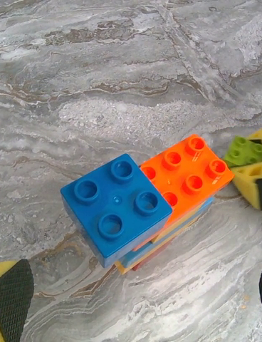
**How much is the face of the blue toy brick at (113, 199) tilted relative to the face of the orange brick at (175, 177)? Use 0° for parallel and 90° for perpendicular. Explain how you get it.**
Normal (right, down, forward): (0.13, -0.48, -0.87)
Other normal: (0.15, -0.46, -0.87)
Result: 1 deg

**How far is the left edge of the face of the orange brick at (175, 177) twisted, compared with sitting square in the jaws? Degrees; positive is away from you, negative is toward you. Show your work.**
Normal (right, down, forward): (0.15, -0.46, -0.87)
Line between the fingertips: (1.00, 0.00, -0.05)
Result: -11

